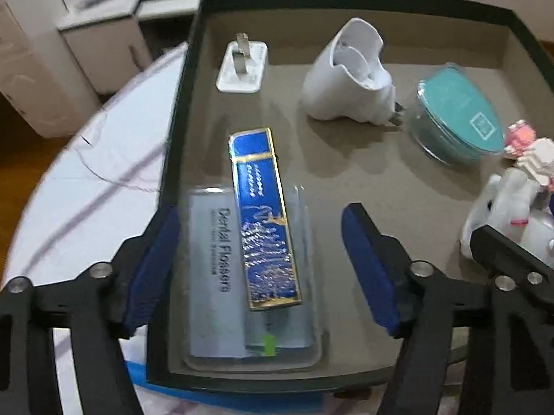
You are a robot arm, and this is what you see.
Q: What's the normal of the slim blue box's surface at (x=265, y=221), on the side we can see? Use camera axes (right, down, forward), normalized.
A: x=-0.02, y=-0.34, z=-0.94
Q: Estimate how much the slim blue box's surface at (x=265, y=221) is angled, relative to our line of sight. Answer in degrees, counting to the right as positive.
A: -3
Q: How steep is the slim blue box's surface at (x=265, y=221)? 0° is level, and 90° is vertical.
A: 2 deg
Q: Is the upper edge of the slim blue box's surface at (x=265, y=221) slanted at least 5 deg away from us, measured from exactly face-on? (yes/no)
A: yes
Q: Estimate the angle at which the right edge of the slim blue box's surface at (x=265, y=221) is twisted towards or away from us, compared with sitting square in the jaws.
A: 5 deg towards us
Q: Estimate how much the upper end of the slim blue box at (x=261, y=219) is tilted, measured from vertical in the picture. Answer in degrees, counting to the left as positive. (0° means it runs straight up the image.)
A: 9
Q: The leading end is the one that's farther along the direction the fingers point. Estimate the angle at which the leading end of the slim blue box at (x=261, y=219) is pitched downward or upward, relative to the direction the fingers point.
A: 40 deg upward
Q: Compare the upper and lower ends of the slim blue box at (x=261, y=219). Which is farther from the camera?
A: the upper end
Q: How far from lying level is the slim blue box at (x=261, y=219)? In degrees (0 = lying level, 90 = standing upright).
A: 2 deg
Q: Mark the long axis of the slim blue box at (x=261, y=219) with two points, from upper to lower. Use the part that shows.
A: (x=248, y=130) and (x=275, y=308)
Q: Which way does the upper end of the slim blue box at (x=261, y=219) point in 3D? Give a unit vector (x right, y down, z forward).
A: x=-0.16, y=-0.93, z=0.34
